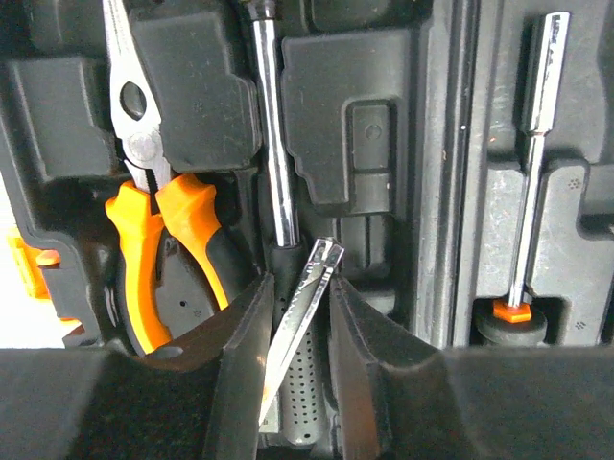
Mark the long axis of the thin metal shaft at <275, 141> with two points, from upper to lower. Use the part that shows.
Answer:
<261, 19> and <287, 247>
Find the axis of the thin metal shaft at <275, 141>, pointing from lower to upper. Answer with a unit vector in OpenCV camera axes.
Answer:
(-0.08, -0.90, -0.42)
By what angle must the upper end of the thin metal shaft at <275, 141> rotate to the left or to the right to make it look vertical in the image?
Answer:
Turn it 7 degrees right
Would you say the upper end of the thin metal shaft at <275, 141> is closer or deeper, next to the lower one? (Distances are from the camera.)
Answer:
Closer
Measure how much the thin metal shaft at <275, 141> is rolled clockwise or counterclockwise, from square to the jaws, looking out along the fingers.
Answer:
5 degrees CCW
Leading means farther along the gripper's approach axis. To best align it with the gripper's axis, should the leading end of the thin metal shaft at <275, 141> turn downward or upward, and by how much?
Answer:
Turn it 66 degrees down
